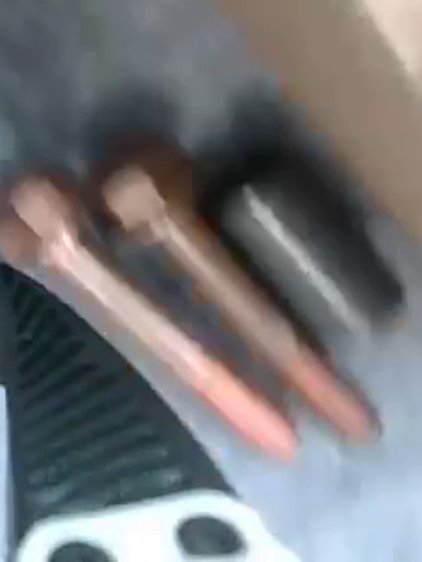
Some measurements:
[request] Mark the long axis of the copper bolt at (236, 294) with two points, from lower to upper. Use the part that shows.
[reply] (366, 442) and (123, 165)
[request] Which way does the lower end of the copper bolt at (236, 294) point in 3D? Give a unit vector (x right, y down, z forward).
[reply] x=0.55, y=0.64, z=0.53
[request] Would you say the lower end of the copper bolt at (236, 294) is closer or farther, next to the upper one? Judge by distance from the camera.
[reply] farther
